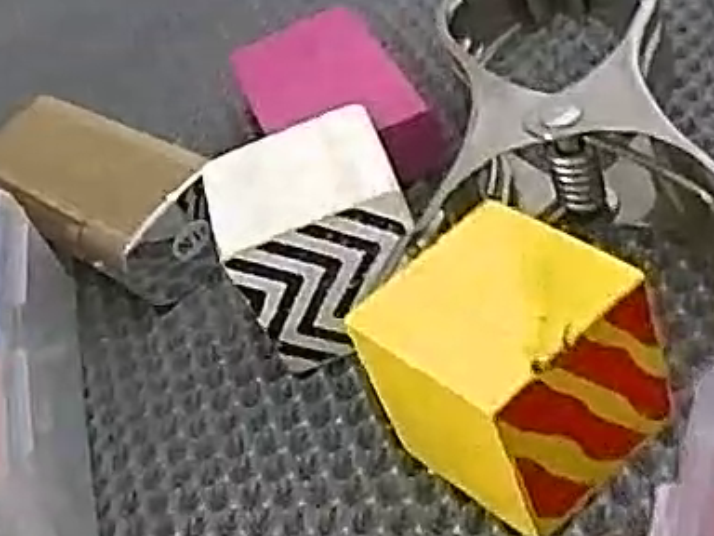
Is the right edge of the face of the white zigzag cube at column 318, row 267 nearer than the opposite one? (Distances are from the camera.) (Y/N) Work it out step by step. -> Normal (right, down, forward): [0.17, 0.47, -0.86]
Result: N
